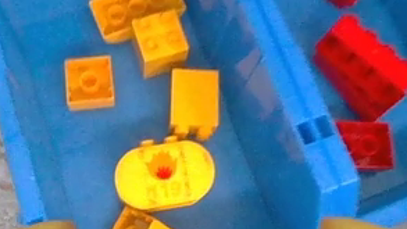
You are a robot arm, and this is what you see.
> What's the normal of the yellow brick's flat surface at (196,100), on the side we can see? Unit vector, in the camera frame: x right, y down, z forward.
[0.13, -0.23, -0.96]
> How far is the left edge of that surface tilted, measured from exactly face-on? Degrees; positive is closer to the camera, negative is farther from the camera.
7
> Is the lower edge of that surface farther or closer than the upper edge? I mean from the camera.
closer
